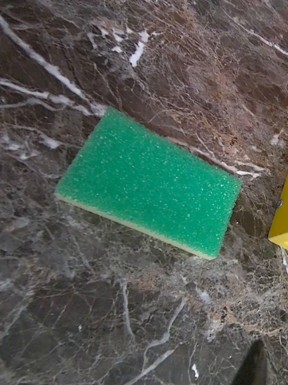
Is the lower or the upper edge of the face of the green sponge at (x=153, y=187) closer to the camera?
lower
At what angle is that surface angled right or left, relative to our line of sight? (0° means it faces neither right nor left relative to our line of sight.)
right by 10°
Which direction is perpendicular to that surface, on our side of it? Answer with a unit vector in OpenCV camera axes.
x=0.15, y=-0.25, z=-0.96
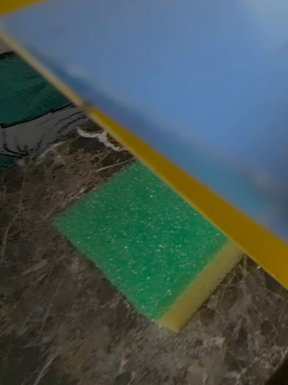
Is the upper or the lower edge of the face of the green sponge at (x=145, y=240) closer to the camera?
lower
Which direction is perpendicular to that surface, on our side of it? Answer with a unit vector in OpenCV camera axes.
x=-0.62, y=-0.58, z=-0.52
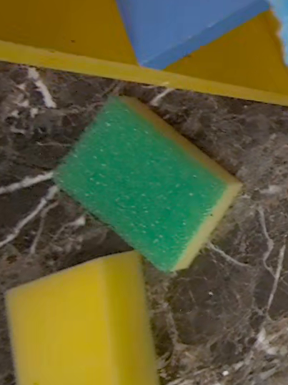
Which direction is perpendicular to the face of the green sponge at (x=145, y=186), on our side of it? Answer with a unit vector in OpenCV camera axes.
x=-0.67, y=0.00, z=-0.75
